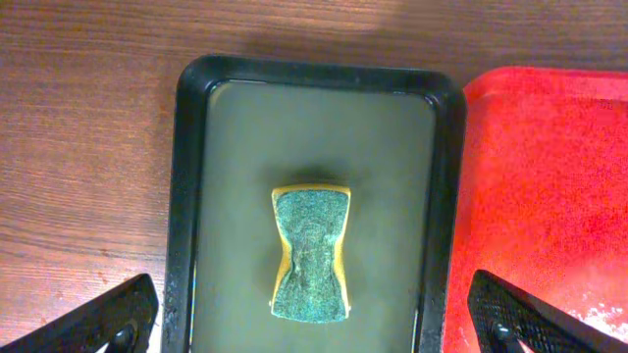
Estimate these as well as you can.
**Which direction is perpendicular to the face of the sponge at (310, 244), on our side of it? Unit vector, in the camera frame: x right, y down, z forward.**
[-0.02, 0.04, -1.00]

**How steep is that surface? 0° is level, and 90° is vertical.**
3 deg

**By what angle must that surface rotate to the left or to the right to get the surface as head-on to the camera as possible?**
turn it right by 2 deg

